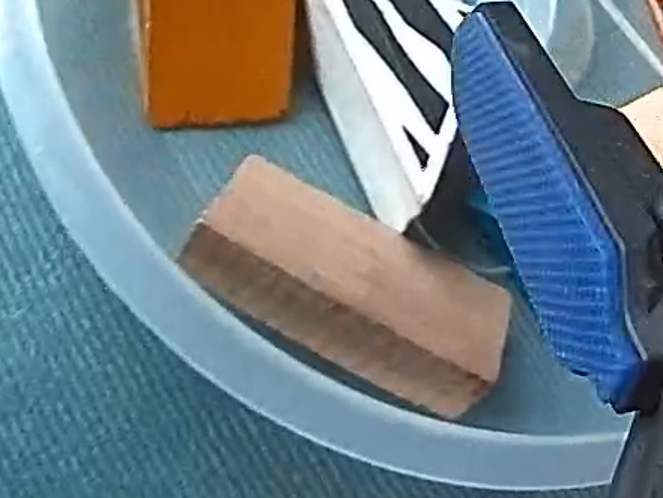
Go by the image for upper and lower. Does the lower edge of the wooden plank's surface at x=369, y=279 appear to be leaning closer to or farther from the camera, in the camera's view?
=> Closer to the camera.
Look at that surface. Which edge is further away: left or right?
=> The right edge.
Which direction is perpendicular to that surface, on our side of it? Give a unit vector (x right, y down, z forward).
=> x=0.44, y=-0.61, z=-0.66
